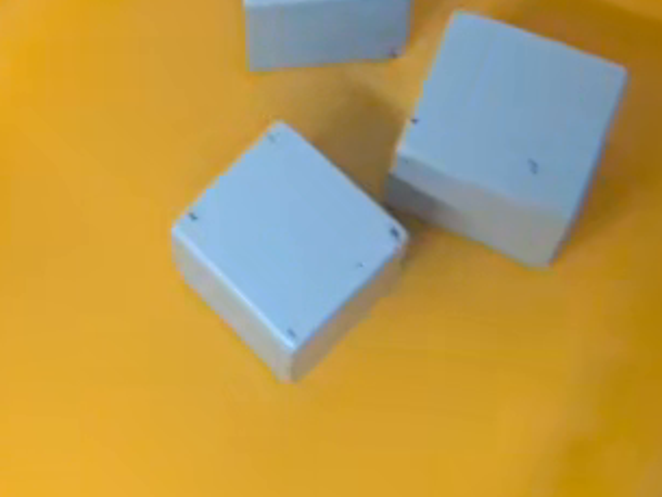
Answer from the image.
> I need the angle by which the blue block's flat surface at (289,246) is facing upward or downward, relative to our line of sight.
Upward by 16 degrees.
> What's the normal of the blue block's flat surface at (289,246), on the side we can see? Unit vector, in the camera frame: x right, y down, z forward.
[0.04, -0.28, -0.96]
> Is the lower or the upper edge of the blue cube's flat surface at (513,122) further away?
The upper edge.
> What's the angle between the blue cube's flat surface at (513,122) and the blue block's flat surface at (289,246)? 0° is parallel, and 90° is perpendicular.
1 degree.
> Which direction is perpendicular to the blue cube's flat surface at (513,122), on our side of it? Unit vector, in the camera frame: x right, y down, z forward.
[0.03, -0.30, -0.95]
